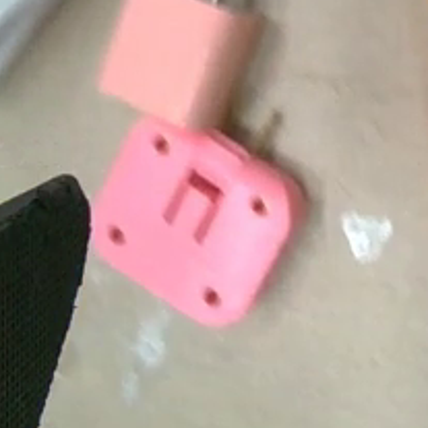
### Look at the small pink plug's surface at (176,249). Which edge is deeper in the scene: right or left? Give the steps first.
Normal (right, down, forward): x=-0.41, y=0.19, z=-0.89
Result: left

